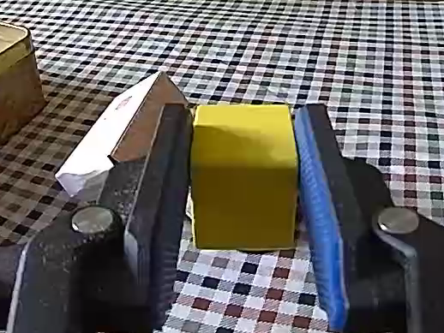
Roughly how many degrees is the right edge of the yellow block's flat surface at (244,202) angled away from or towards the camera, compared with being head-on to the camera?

Towards the camera by 4°

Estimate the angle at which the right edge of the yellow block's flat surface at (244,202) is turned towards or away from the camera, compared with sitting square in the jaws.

Towards the camera by 3°

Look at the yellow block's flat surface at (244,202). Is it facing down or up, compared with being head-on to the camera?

Down

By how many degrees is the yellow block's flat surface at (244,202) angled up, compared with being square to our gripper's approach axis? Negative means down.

-6

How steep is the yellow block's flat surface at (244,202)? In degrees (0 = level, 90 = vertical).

89°

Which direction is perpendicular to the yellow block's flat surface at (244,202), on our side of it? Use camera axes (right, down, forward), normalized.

[-0.08, 0.65, -0.75]

